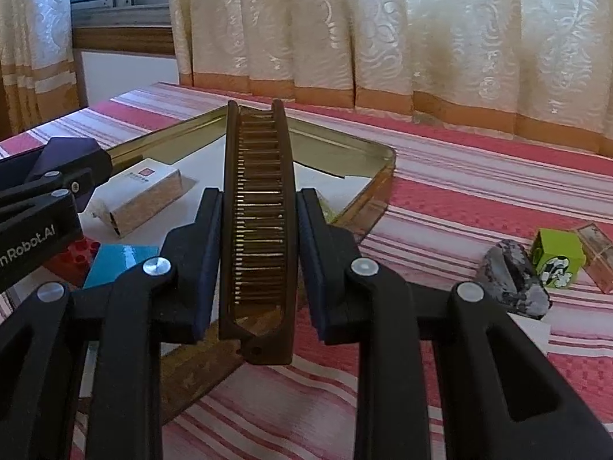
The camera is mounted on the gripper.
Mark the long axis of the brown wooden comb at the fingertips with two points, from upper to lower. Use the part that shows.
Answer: (261, 100) and (255, 364)
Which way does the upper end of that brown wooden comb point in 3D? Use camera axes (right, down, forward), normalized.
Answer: x=-0.05, y=-0.93, z=0.37
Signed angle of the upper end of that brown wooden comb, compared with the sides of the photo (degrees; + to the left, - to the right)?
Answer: -1
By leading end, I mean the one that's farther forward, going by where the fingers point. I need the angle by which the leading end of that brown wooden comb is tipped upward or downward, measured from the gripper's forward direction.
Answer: upward by 33°
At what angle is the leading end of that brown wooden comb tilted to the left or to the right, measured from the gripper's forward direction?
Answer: to the right by 1°
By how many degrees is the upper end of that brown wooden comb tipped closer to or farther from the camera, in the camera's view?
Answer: farther from the camera by 25°
